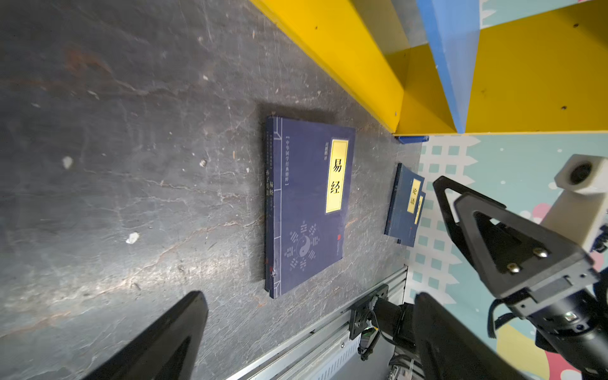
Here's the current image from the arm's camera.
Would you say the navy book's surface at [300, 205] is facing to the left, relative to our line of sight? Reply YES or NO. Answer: NO
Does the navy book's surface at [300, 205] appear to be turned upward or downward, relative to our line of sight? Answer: Down.
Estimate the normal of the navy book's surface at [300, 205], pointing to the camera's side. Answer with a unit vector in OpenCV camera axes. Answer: [0.69, 0.16, -0.71]
